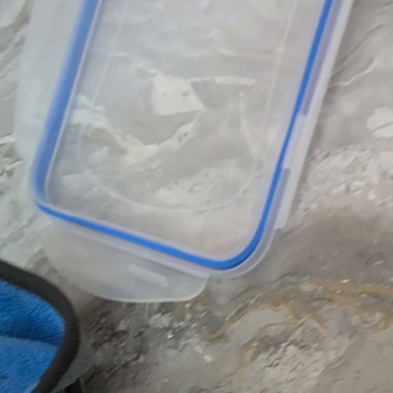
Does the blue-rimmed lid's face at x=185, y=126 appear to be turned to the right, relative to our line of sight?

nope

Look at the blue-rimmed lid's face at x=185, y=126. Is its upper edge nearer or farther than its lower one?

farther

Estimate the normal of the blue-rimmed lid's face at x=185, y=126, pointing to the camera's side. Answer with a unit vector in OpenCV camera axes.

x=-0.57, y=-0.37, z=-0.74

